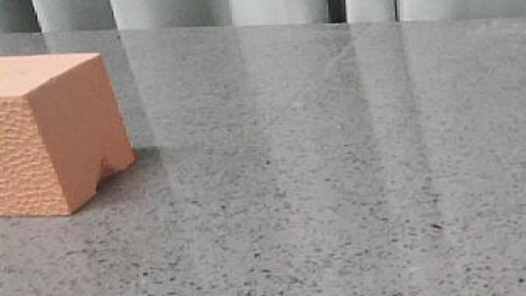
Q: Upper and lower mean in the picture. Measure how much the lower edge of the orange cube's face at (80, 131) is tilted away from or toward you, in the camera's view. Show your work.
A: Normal (right, down, forward): x=0.92, y=-0.03, z=-0.39
Result: toward by 4 deg
